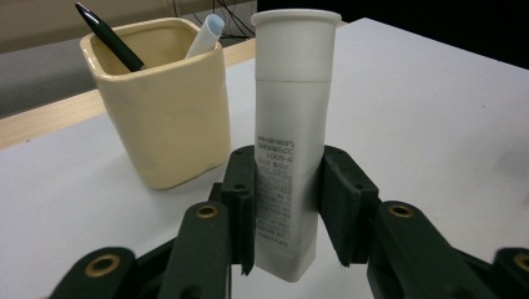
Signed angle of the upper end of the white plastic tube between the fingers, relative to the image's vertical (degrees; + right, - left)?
2
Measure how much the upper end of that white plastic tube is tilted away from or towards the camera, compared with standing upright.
away by 29 degrees
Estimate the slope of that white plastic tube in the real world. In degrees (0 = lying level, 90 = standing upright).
60 degrees
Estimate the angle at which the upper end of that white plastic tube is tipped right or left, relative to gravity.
left by 6 degrees
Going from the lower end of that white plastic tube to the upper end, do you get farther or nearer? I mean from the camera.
nearer
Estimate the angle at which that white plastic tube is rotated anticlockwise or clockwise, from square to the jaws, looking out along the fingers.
clockwise by 1 degree
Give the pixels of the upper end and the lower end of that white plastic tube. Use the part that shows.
<295, 9> and <285, 281>
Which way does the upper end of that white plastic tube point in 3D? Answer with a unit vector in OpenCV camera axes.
x=0.01, y=-0.97, z=-0.26
